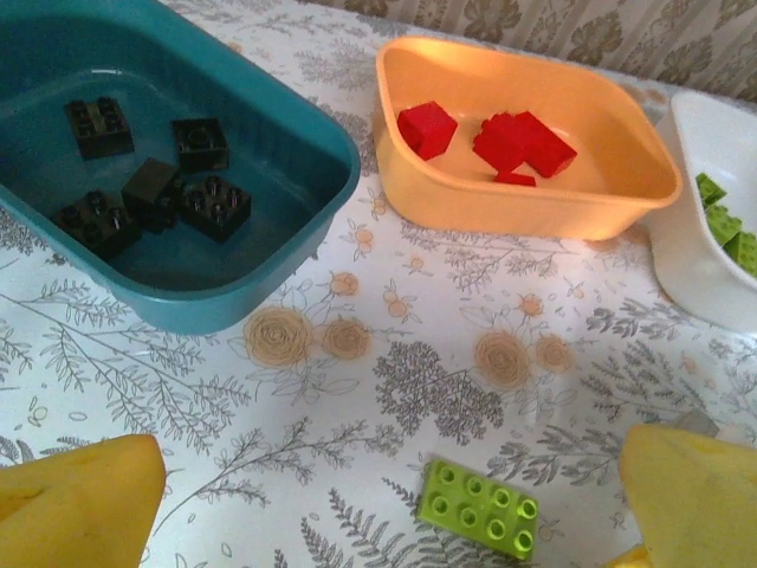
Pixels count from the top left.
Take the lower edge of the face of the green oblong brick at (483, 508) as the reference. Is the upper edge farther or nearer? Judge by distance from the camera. Farther.
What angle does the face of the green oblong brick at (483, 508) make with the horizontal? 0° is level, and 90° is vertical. 1 deg.
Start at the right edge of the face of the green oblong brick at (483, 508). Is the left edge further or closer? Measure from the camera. Closer.
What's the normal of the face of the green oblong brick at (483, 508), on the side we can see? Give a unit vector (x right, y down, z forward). x=0.25, y=-0.52, z=-0.81
